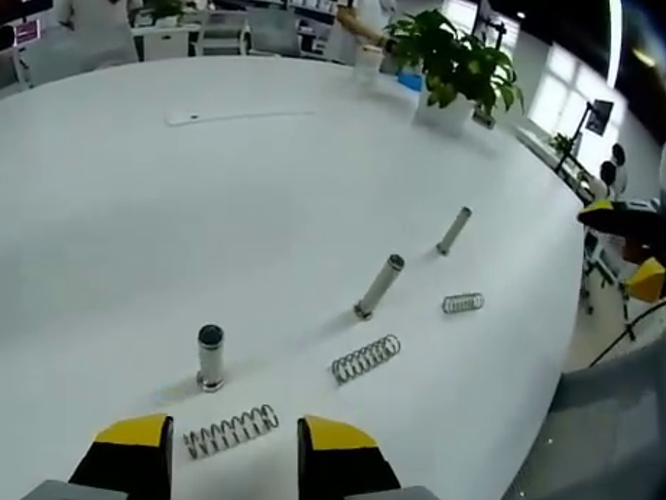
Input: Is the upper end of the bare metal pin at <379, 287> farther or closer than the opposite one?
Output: Closer.
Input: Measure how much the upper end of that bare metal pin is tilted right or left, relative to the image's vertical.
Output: Right by 35°.
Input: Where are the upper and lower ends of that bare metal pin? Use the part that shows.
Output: <400, 256> and <358, 317>
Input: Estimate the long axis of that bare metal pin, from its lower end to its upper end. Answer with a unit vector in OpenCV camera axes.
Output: [0.31, -0.69, -0.66]
